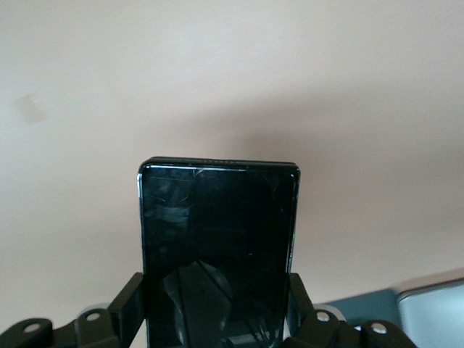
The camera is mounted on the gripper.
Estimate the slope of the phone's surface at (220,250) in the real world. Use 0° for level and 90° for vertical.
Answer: 8°
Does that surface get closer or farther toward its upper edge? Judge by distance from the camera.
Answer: closer
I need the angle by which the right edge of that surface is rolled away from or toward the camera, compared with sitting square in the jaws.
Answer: toward by 3°
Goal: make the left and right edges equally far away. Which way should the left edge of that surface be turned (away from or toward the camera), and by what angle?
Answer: turn it toward the camera by 6°
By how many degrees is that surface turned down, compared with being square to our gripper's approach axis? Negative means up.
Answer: 7
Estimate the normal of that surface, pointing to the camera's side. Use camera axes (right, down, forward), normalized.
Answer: (-0.06, 0.20, -0.98)
